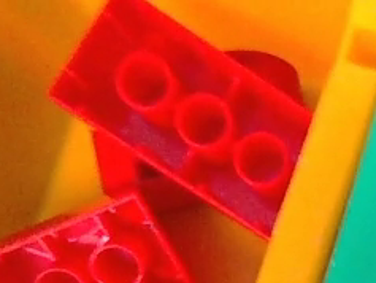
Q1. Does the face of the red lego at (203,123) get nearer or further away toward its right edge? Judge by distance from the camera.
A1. Nearer

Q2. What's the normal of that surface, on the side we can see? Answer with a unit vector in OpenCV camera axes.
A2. [-0.31, -0.15, -0.94]

